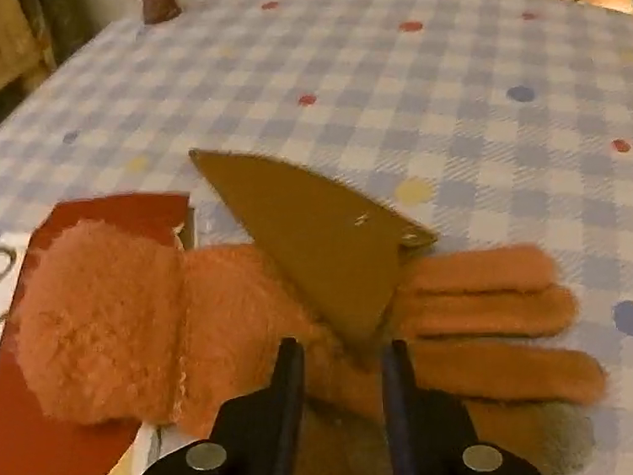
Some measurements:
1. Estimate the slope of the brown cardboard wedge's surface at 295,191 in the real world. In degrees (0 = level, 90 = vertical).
10 degrees
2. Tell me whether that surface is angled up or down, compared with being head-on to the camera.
up
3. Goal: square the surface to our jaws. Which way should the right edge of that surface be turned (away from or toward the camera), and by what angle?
turn it 5 degrees away from the camera
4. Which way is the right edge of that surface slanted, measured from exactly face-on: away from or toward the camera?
toward the camera
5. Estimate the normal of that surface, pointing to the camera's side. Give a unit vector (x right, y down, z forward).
[-0.11, -0.78, -0.62]
